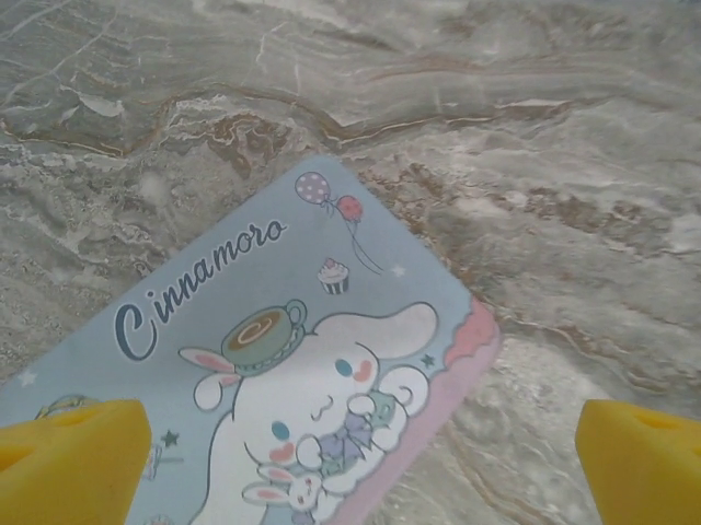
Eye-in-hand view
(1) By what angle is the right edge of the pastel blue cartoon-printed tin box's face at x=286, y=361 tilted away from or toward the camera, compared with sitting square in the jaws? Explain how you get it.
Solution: Normal (right, down, forward): (0.17, -0.31, -0.94)
Line between the fingertips: (1.00, 0.00, -0.03)
Result: 11 degrees away
